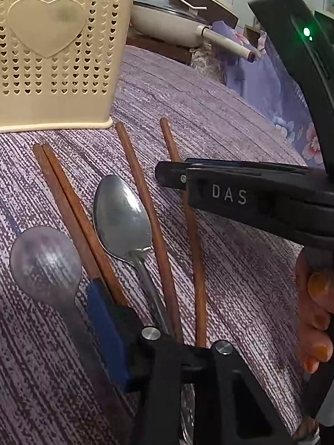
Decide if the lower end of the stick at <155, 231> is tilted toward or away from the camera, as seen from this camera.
toward
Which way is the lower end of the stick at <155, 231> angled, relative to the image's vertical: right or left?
right
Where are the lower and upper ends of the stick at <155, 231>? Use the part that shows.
<178, 344> and <118, 122>
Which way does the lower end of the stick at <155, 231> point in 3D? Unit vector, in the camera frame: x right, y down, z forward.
x=0.27, y=0.79, z=-0.54
